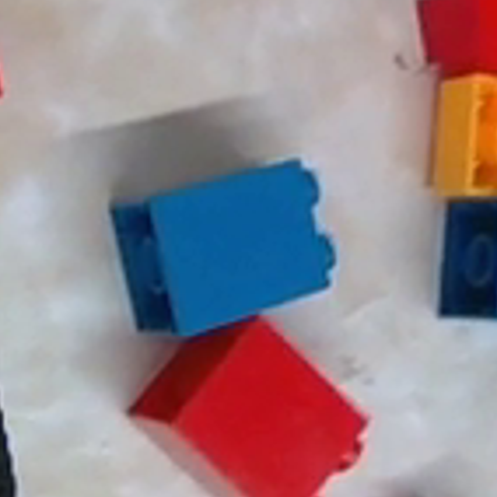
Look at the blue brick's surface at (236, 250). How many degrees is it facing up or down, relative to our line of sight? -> Up by 1 deg.
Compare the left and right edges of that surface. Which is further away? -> The right edge.
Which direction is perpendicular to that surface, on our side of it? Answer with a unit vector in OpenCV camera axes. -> [0.36, -0.02, -0.93]
